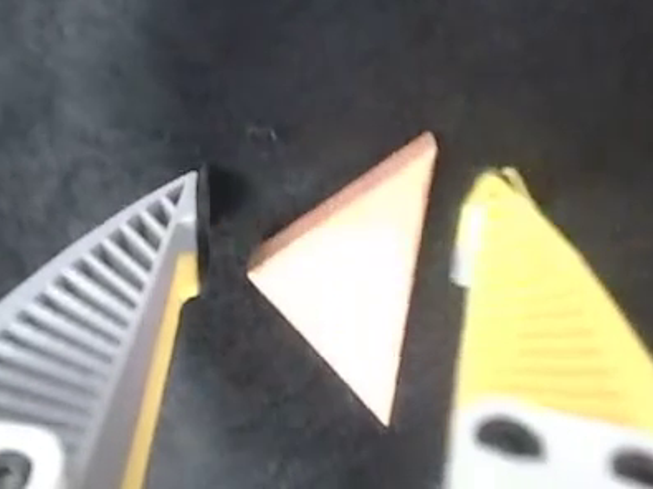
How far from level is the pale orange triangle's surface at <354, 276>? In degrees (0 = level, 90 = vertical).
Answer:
2 degrees
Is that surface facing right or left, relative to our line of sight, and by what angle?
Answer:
right by 6 degrees
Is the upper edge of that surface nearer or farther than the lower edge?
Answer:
nearer
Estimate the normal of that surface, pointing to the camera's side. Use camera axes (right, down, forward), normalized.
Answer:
x=0.06, y=0.50, z=-0.86
